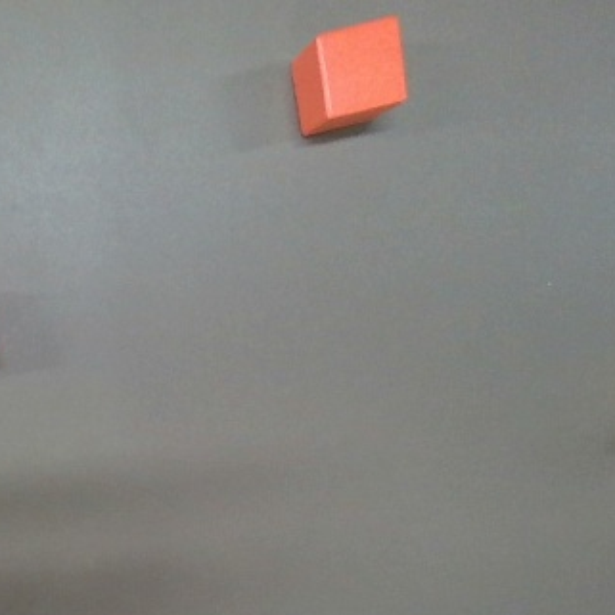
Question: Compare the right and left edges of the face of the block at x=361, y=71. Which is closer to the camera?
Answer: the left edge

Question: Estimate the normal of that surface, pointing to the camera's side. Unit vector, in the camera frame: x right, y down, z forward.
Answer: (0.30, 0.05, -0.95)

